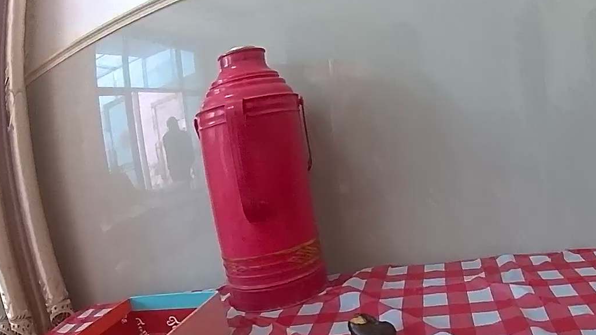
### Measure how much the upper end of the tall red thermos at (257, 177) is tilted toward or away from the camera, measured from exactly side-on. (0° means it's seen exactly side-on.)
3° toward

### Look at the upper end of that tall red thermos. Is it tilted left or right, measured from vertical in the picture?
Left

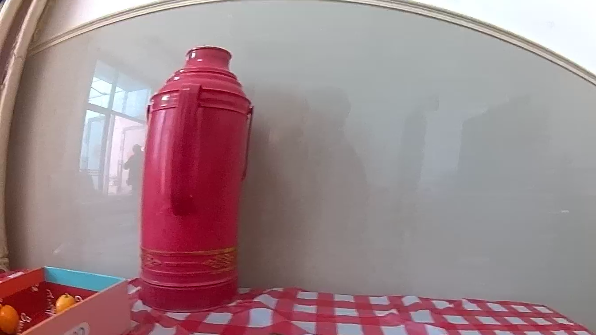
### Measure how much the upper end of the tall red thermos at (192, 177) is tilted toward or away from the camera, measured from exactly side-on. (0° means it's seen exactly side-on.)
1° away

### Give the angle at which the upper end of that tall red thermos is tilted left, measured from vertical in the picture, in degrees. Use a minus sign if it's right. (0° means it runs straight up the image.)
-5

